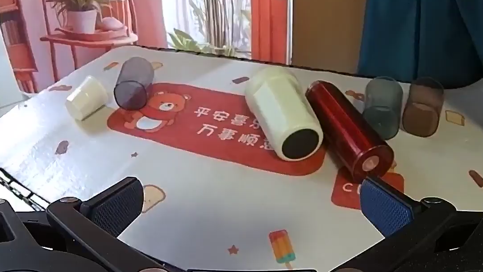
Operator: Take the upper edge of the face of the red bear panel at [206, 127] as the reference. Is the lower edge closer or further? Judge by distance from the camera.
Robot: Closer.
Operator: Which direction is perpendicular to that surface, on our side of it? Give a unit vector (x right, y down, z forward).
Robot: (-0.04, -0.80, -0.60)
